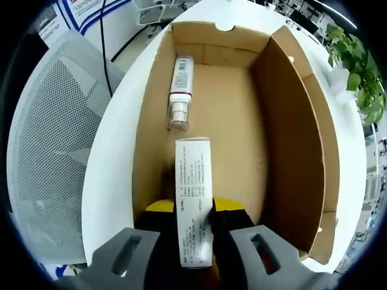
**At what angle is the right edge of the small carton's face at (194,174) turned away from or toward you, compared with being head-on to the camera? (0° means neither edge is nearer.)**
3° away from me.

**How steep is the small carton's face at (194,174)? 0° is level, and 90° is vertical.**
3°.

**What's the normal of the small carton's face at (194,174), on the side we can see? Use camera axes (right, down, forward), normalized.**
(0.04, -0.26, -0.96)

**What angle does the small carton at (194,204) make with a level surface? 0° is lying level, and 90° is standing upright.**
4°.

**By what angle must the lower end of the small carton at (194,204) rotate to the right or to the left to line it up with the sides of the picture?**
Turn it 1° to the left.

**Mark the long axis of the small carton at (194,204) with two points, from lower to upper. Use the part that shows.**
(195,268) and (193,138)

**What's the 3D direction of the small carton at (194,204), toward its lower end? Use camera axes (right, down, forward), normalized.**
(0.01, 0.96, -0.30)

